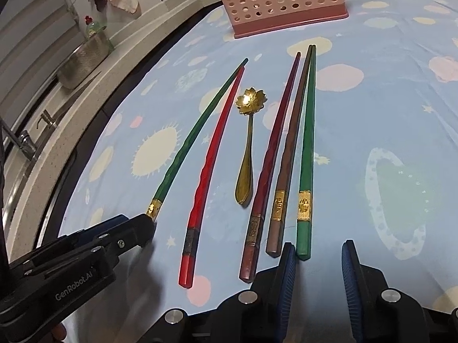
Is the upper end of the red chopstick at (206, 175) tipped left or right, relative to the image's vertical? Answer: Right.
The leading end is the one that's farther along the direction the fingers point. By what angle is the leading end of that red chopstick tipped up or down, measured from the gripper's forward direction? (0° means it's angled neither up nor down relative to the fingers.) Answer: 42° up.
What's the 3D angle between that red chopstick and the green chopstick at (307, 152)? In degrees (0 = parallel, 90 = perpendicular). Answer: 3°.
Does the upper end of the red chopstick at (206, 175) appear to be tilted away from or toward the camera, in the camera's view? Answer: Away.
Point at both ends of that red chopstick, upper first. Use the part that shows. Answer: (243, 66) and (185, 288)
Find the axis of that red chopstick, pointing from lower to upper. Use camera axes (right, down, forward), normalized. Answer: (0.17, -0.80, 0.58)
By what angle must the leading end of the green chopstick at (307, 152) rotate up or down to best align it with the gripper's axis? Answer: Turn it 43° down.
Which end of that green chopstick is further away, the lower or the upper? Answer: Upper.
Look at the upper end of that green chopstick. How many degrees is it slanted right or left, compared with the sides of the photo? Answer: 3° right.
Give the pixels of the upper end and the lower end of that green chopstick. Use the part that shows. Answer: (314, 45) and (303, 260)
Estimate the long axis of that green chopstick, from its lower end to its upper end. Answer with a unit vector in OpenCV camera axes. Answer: (0.21, -0.81, 0.55)
